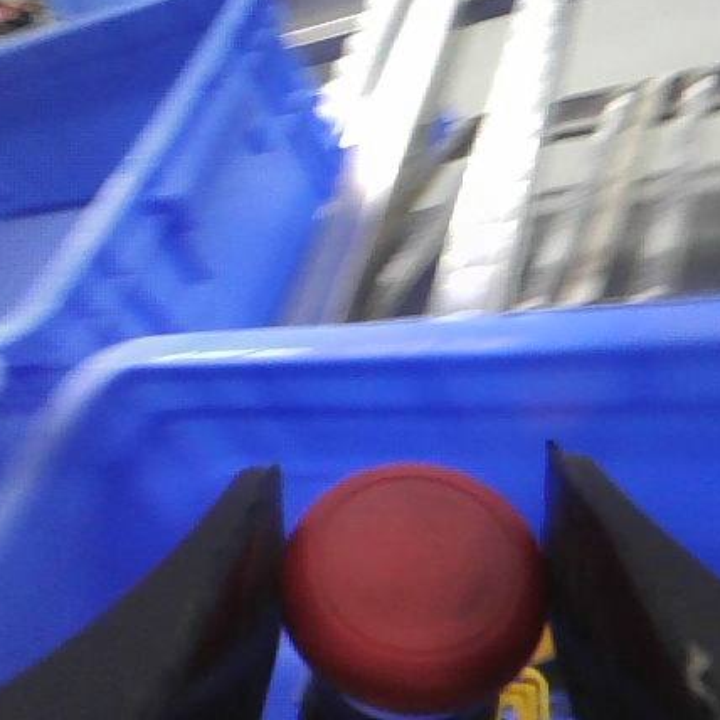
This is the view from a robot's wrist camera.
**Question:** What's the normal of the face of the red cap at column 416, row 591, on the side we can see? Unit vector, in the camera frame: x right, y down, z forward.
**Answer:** [0.03, -0.51, -0.86]

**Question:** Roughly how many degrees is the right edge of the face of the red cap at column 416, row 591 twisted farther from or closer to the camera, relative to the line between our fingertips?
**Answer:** Farther by 6°.

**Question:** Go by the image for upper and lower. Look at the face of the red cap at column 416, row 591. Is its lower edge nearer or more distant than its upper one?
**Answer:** Nearer.

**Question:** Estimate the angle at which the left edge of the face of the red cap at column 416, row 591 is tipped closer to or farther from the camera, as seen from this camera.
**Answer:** Closer by 5°.

